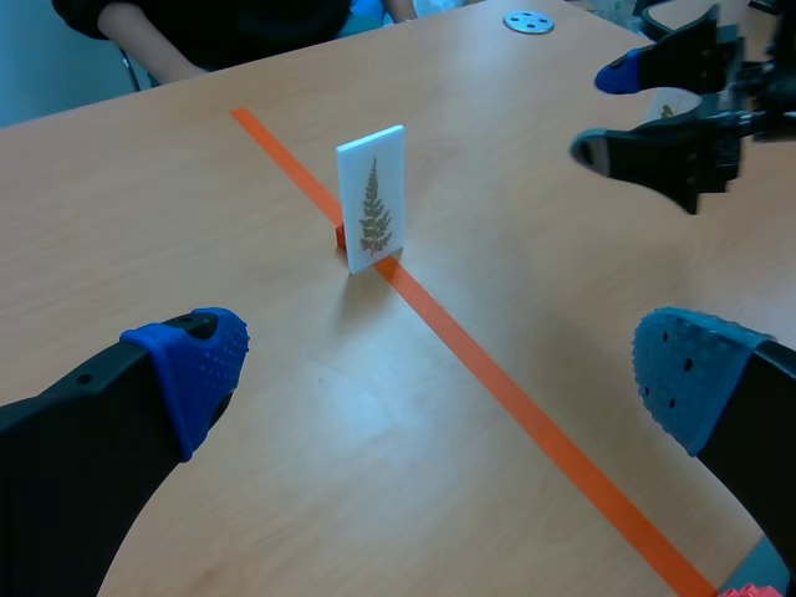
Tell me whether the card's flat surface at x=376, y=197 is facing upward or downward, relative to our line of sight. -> Downward.
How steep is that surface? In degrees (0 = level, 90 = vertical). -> 86°.
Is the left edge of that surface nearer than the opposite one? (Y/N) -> Y
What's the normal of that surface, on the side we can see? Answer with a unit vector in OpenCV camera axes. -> [0.60, 0.61, -0.52]
